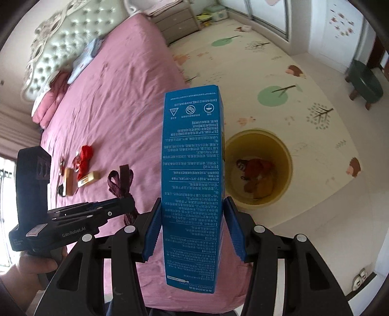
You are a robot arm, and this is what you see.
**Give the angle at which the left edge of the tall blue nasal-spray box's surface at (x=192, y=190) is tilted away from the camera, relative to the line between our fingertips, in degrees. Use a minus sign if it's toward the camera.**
18

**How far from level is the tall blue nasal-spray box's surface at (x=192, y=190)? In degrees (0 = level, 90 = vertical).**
9 degrees

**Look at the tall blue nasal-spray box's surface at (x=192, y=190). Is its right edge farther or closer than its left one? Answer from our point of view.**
closer

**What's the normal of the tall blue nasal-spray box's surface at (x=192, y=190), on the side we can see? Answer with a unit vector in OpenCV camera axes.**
(-0.29, -0.10, -0.95)

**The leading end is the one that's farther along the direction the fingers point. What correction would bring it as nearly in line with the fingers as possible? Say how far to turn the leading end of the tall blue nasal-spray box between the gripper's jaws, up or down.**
turn it 71 degrees down

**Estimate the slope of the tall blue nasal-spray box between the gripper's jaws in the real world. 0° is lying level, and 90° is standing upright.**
8 degrees

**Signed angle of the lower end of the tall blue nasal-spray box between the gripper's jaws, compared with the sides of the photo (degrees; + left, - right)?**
0

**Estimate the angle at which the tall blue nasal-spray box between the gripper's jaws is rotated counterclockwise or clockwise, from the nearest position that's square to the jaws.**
0 degrees

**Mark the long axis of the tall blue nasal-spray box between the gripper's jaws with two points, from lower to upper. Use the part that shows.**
(x=192, y=293) and (x=193, y=84)

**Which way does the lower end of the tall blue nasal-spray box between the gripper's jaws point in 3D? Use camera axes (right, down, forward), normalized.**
(-0.01, 0.99, -0.10)

